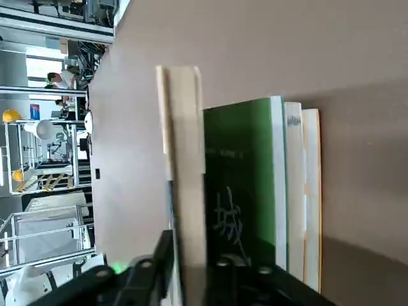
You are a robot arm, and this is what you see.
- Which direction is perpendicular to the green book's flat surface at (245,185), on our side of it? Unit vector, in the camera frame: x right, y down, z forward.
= x=-0.88, y=0.06, z=-0.47
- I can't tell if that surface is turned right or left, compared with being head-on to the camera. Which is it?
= Left
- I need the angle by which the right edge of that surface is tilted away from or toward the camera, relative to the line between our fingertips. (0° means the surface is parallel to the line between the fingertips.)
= 61 deg toward
